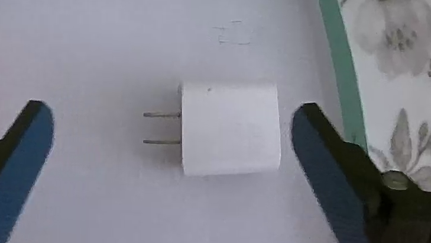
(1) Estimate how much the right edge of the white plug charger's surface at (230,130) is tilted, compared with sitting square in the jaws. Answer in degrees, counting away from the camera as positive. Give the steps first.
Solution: Normal (right, down, forward): x=0.16, y=-0.06, z=-0.99
Line between the fingertips: x=0.99, y=-0.02, z=0.13
Result: 2
